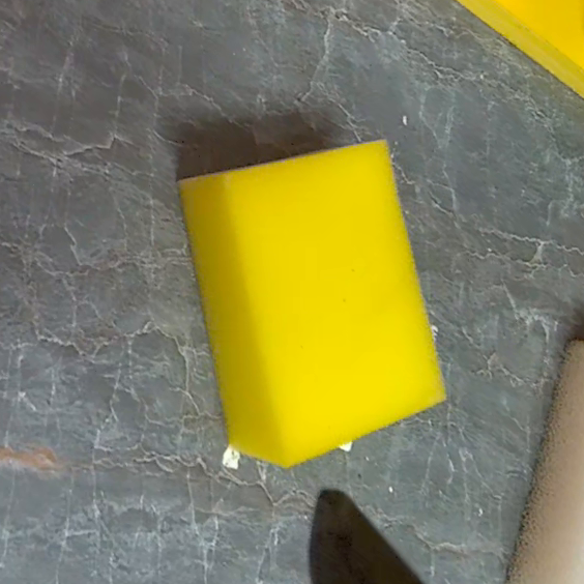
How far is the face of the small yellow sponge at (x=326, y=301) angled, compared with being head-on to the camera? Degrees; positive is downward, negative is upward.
0
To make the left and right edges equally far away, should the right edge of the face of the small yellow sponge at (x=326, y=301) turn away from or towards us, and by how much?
Turn it towards us by 41°
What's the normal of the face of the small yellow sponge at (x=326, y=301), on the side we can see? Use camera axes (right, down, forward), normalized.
(0.63, 0.00, -0.78)
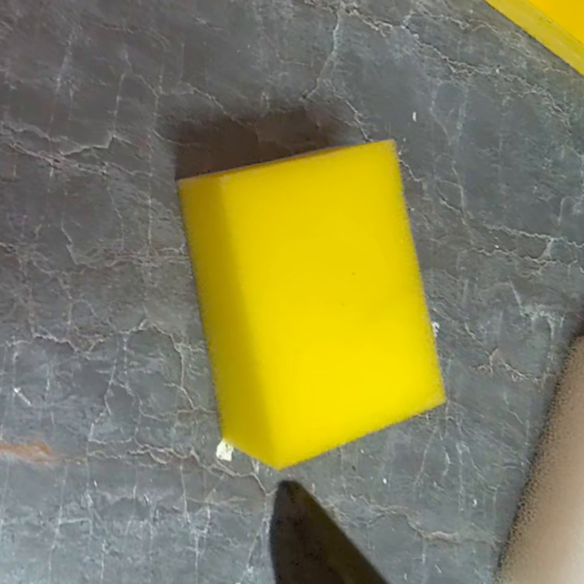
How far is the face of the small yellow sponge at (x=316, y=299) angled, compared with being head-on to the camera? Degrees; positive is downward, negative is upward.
5
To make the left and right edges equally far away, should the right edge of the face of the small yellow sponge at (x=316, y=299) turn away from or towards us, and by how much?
Turn it towards us by 40°
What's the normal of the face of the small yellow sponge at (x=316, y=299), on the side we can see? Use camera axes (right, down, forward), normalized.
(0.61, 0.06, -0.79)
